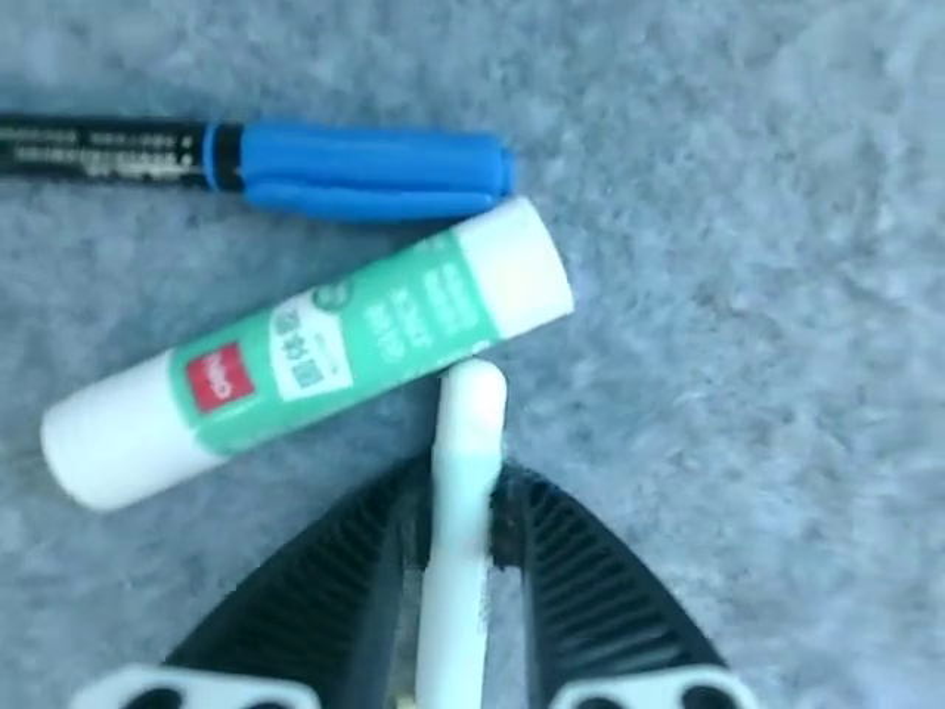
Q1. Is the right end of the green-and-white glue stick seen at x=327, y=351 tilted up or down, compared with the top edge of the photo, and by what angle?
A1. 24 deg up.

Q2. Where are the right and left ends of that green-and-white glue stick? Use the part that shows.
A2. x=556, y=250 and x=52, y=472

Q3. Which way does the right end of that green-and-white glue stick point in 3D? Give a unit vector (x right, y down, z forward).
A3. (0.91, -0.40, -0.06)

